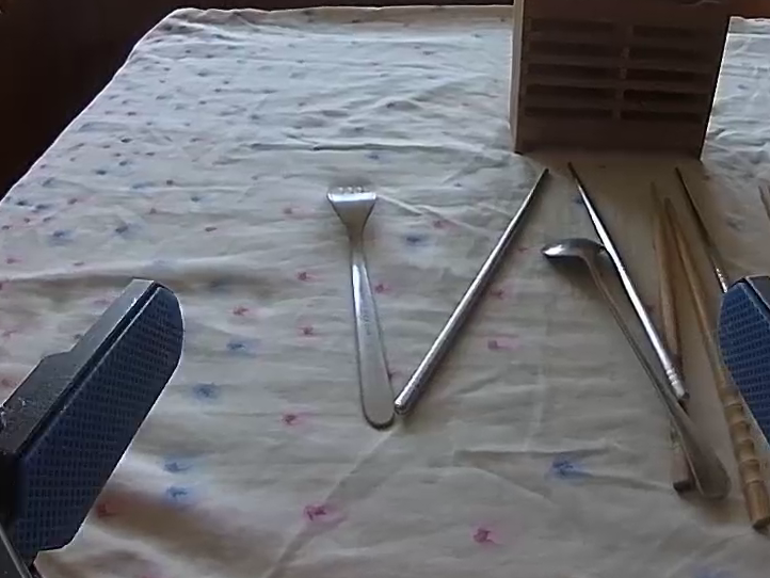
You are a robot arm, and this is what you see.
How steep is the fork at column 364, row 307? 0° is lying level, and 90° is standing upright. 3 degrees
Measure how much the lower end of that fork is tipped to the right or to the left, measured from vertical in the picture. 7 degrees right
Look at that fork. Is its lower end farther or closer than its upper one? closer
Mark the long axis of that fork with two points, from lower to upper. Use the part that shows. column 380, row 428 and column 350, row 185
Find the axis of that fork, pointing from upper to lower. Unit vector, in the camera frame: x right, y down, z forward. [0.11, 0.67, -0.73]
